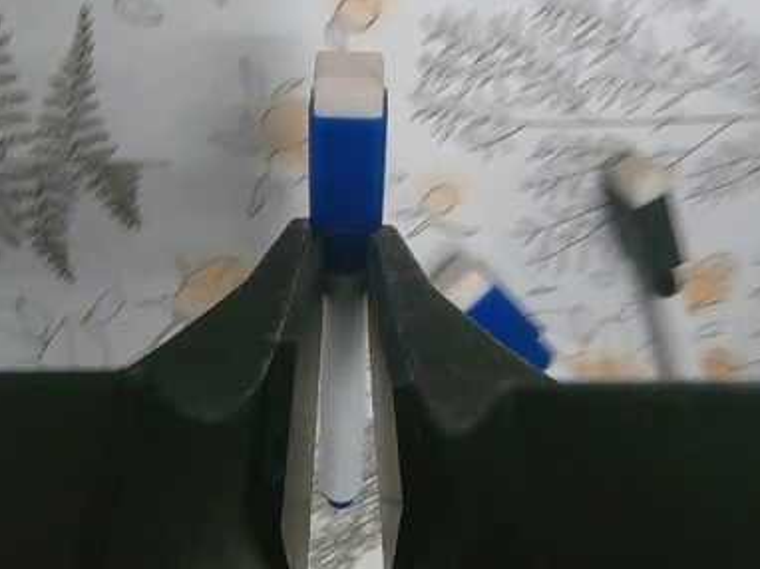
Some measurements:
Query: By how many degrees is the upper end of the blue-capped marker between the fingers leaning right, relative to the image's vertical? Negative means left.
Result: 0
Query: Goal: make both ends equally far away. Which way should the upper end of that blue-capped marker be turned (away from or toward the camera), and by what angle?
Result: turn it 47 degrees away from the camera
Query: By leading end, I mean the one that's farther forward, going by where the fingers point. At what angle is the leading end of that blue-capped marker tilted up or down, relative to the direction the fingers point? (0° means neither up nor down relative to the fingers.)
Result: 73 degrees up
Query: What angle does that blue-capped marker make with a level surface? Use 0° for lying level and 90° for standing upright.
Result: 13 degrees
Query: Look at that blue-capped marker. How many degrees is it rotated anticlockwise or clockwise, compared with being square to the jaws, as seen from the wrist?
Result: 0 degrees
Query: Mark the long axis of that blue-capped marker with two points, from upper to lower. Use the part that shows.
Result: (x=346, y=52) and (x=343, y=506)
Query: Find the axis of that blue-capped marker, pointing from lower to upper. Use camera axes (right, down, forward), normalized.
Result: (0.03, -0.73, -0.69)
